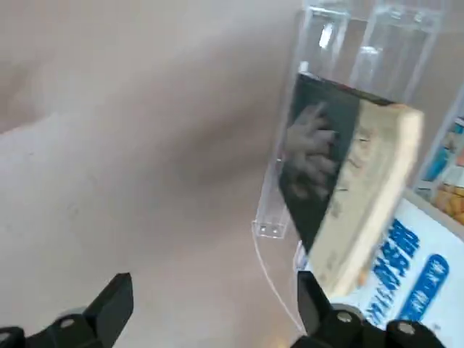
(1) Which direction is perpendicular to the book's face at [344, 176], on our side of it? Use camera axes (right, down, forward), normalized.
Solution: (-0.99, -0.08, -0.14)
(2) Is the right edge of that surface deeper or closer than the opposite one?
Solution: closer
